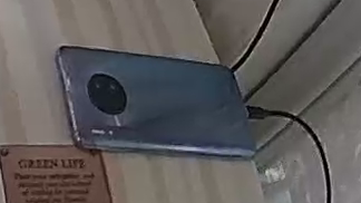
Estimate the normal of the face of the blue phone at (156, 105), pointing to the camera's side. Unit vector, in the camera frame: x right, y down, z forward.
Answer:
(0.53, -0.50, -0.69)
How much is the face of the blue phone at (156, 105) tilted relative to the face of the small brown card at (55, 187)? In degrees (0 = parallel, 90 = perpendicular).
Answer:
1°.
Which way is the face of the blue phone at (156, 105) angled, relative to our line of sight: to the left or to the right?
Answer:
To the right.
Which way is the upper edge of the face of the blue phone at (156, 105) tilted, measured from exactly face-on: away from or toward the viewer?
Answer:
Away from the viewer.
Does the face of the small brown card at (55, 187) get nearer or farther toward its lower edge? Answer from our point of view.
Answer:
Nearer.
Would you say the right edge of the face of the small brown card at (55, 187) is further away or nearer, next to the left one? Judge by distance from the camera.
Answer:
Further away.
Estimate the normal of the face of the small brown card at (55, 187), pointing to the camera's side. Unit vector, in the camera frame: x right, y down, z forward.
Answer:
(0.52, -0.50, -0.69)
